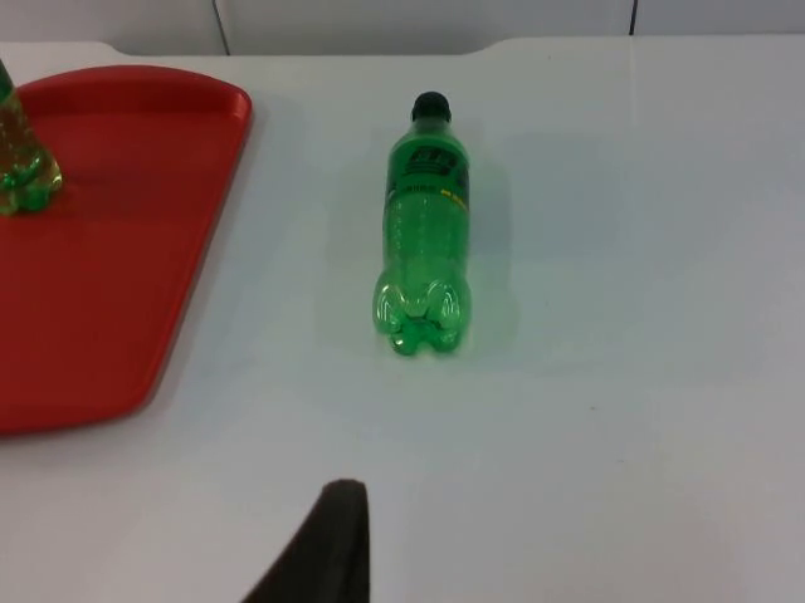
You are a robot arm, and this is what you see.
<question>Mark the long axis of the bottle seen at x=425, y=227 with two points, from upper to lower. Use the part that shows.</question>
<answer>x=428, y=92 and x=423, y=355</answer>
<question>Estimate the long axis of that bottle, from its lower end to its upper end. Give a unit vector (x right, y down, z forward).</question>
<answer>x=0.03, y=-0.81, z=0.59</answer>
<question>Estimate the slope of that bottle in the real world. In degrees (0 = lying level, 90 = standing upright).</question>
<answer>6 degrees</answer>
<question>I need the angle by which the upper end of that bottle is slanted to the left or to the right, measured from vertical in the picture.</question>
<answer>1 degree right</answer>
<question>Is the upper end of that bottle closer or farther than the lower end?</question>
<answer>farther</answer>
